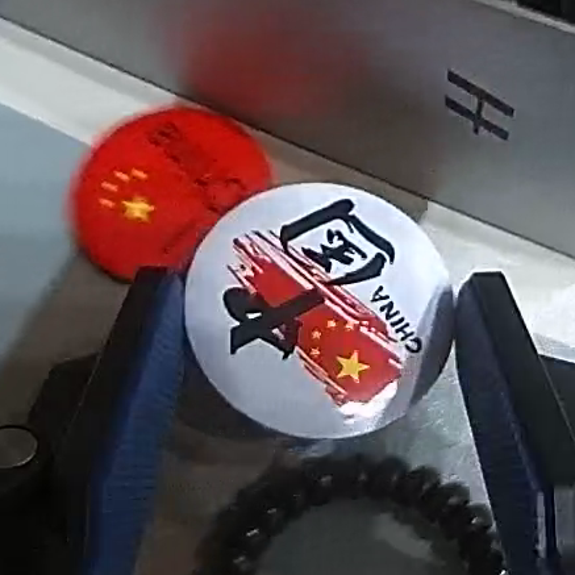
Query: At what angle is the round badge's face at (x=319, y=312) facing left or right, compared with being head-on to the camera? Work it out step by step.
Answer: Normal (right, down, forward): [0.05, -0.33, -0.94]
Result: 5 deg right
